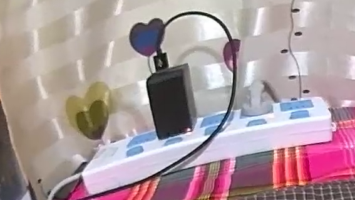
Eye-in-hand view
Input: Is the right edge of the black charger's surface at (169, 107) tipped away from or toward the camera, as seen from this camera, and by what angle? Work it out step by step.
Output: Normal (right, down, forward): (-0.08, 0.27, -0.96)
Result: toward the camera by 6°
